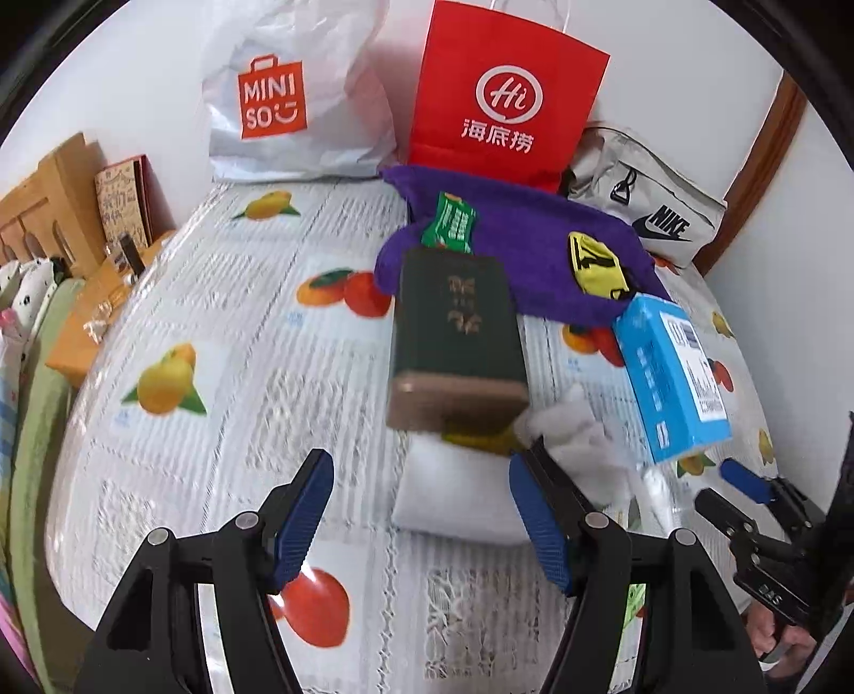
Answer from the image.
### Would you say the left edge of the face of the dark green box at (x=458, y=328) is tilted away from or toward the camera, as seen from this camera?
toward

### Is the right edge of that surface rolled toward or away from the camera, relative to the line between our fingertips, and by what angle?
away by 8 deg

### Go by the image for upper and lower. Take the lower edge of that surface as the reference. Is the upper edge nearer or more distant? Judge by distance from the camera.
more distant

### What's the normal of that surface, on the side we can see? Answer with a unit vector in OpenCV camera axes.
x=0.16, y=-0.56, z=-0.81

